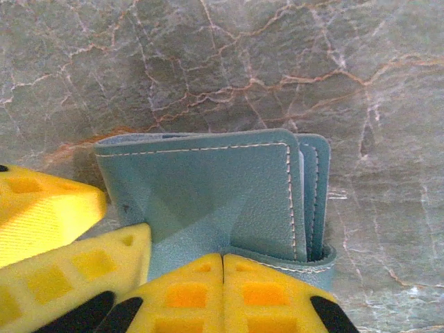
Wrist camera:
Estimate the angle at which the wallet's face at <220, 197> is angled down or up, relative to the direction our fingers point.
2 degrees up
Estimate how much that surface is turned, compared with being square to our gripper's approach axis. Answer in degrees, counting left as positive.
15
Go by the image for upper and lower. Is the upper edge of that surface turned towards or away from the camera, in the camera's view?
towards
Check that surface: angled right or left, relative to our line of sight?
left
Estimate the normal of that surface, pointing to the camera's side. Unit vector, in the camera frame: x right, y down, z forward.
(-0.27, 0.40, -0.87)
